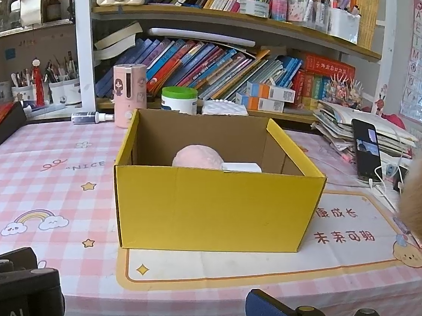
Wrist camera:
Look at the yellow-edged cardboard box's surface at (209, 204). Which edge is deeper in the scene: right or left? Right
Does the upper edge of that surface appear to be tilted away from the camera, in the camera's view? No
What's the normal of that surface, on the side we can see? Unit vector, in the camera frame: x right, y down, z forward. x=0.13, y=0.44, z=-0.89
